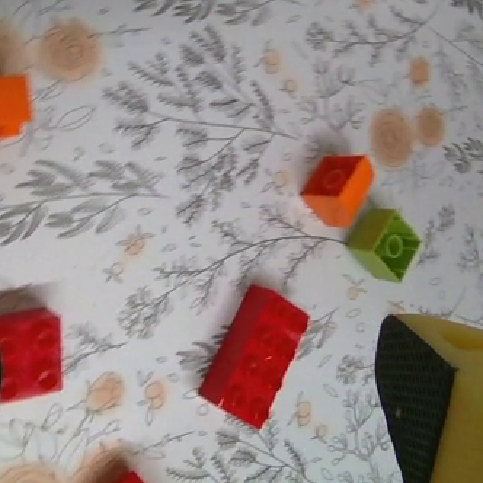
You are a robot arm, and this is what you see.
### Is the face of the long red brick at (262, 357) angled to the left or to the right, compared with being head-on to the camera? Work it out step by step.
Normal (right, down, forward): x=0.51, y=0.05, z=-0.86
Result: to the right

